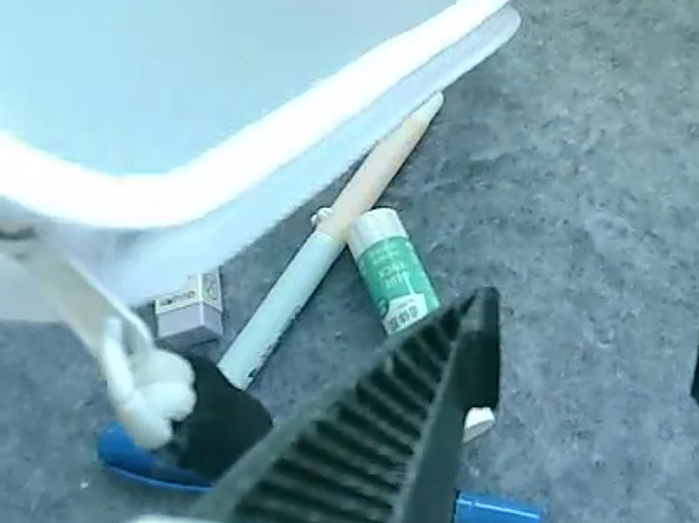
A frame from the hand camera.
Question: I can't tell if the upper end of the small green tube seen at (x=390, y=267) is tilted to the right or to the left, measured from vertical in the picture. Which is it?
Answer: to the left

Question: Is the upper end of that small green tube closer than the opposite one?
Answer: no

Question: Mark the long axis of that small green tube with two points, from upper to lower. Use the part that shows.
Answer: (x=364, y=212) and (x=417, y=321)

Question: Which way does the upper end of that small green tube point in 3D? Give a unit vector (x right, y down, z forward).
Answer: [-0.38, -0.81, 0.45]

